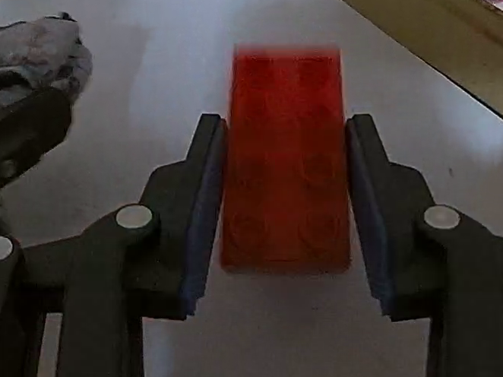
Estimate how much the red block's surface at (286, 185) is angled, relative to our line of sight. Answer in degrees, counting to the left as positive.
5

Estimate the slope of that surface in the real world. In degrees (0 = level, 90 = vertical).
15°

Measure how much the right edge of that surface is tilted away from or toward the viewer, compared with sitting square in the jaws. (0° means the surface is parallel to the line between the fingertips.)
6° toward the viewer

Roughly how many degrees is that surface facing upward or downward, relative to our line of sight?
14° upward

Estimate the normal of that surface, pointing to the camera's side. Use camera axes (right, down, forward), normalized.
(-0.15, -0.23, -0.96)

